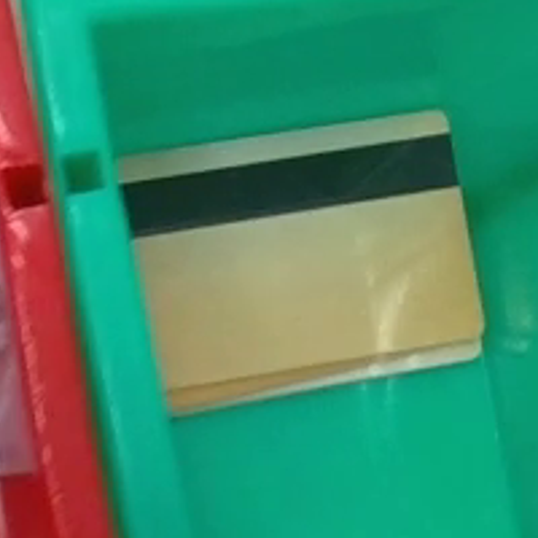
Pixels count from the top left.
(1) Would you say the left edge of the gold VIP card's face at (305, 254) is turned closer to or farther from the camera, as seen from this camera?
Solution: Closer to the camera
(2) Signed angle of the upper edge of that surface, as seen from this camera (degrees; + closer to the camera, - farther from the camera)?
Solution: -12
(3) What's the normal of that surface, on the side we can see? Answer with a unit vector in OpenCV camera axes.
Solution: (0.25, -0.19, -0.95)
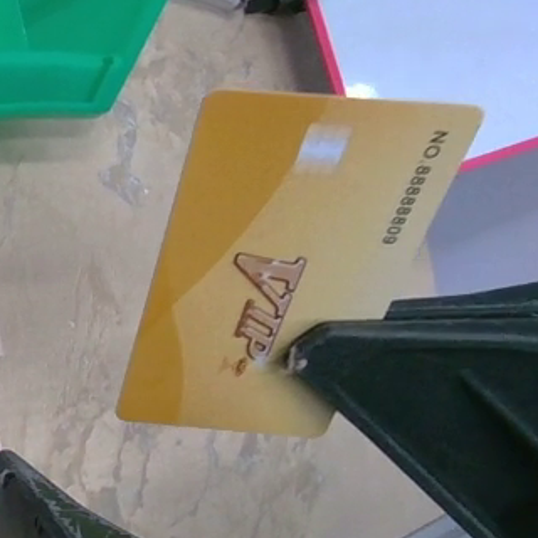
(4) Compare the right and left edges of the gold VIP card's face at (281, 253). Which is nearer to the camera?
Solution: The left edge
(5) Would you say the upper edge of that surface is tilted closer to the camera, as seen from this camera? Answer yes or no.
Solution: Yes
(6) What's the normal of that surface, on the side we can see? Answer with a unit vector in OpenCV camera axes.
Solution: (0.30, 0.44, -0.85)
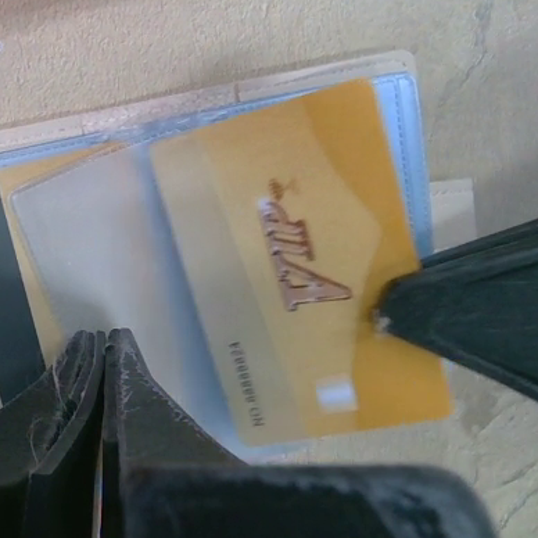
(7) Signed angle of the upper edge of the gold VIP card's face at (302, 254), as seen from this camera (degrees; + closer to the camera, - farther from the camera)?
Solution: 14
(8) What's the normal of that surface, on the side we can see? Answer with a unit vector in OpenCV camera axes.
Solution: (-0.03, 0.26, -0.97)
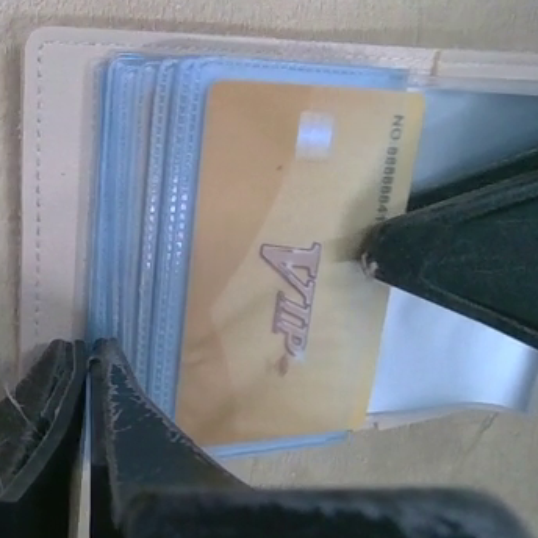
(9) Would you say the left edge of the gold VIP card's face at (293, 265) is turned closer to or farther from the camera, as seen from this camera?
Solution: Closer to the camera
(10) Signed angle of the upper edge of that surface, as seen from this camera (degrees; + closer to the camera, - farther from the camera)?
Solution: 21
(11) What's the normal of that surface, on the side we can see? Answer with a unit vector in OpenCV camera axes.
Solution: (0.45, 0.32, -0.84)
